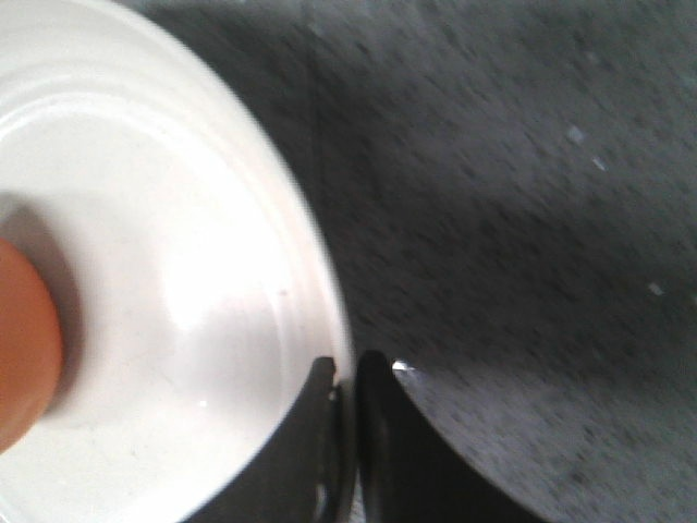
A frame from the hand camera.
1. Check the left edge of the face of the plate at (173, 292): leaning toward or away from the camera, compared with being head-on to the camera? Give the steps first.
Normal (right, down, forward): x=-0.28, y=0.10, z=-0.95
Result: away
